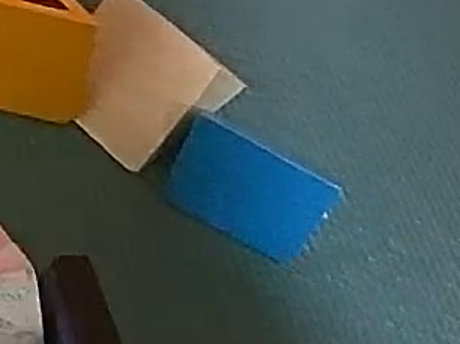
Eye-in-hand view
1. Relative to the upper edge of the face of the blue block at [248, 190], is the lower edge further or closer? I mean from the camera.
Further.
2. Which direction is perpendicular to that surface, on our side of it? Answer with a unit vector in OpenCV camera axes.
x=-0.31, y=0.62, z=-0.72
